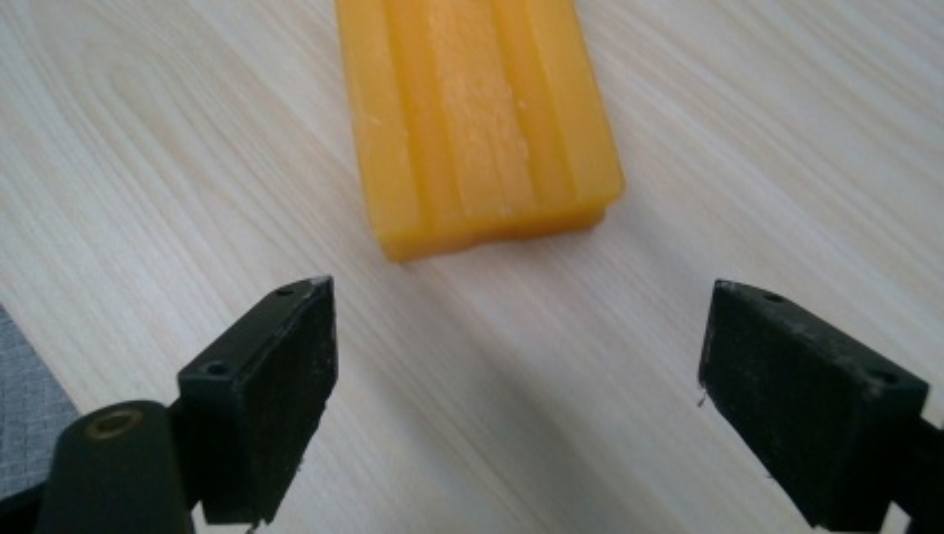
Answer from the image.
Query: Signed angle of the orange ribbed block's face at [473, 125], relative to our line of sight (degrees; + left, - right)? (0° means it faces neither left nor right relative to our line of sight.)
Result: -1
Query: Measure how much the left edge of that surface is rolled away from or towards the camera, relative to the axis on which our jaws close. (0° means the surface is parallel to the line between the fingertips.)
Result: 0°
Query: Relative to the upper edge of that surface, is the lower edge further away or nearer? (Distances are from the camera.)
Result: nearer
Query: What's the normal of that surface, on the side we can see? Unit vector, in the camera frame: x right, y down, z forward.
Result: [0.02, -0.21, -0.98]
